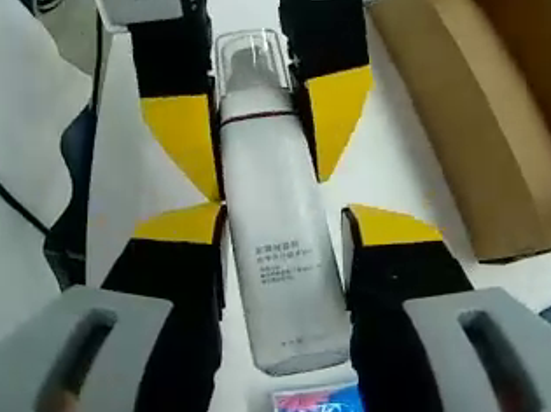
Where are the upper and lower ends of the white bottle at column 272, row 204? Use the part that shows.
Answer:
column 243, row 31 and column 305, row 371
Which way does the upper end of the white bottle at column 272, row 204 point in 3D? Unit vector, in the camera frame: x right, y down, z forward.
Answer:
(-0.17, -0.94, 0.31)
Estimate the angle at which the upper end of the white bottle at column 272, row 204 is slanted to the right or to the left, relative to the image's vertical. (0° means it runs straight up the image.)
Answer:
10° left.
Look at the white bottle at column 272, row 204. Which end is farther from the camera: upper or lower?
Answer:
Upper.
